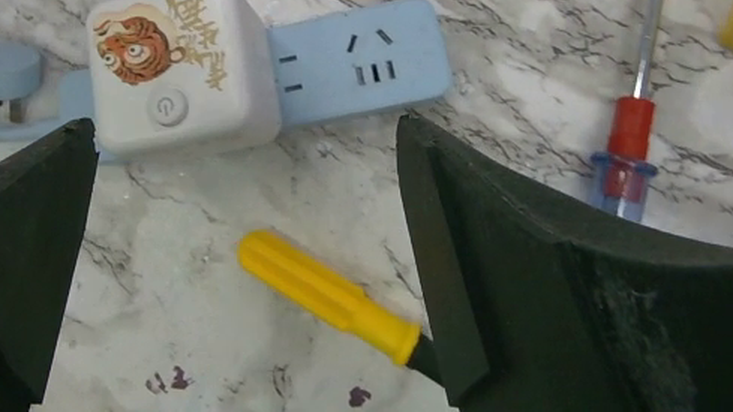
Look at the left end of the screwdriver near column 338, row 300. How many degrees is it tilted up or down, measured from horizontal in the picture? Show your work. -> Ends: left column 242, row 238; right column 444, row 369
Result: Up by 33°
